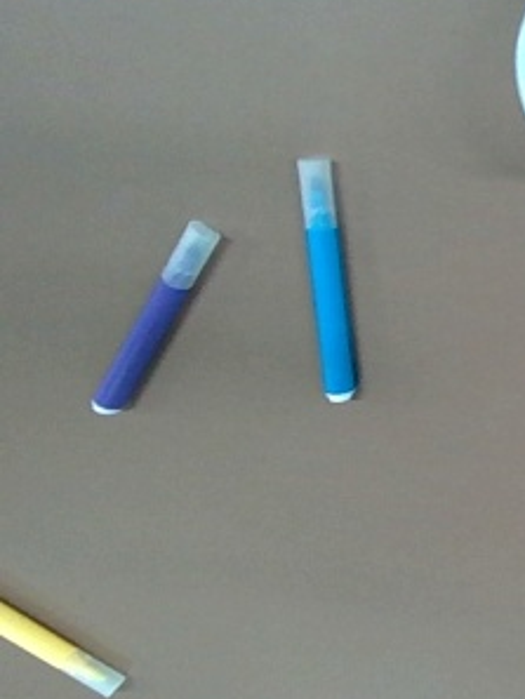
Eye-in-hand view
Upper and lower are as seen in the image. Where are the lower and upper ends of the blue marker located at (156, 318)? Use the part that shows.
(104, 414) and (207, 225)
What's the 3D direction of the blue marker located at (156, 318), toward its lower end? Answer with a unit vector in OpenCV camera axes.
x=-0.41, y=0.75, z=0.52
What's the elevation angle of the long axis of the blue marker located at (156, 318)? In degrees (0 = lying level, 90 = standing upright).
0°
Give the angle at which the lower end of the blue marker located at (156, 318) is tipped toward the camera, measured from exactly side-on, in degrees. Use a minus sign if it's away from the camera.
-33
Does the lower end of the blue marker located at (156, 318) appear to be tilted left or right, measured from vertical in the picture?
Left
